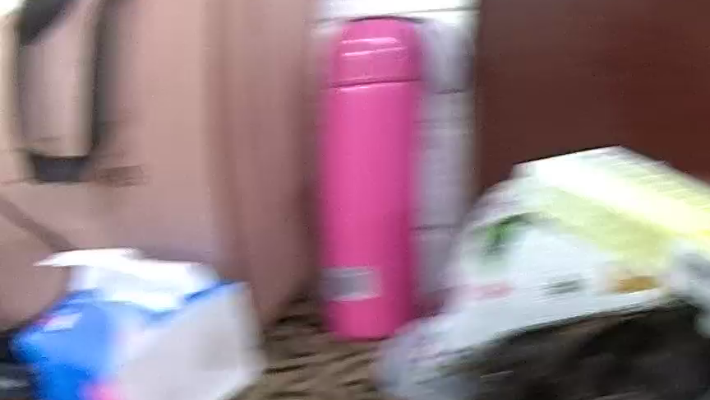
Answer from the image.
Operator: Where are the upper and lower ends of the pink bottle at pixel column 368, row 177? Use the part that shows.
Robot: column 380, row 18 and column 371, row 339
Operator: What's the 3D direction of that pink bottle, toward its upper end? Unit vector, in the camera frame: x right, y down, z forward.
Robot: x=-0.03, y=-0.99, z=-0.10
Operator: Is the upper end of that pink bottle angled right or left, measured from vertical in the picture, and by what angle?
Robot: right by 2°
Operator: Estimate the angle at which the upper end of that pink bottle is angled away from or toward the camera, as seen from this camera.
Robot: toward the camera by 4°
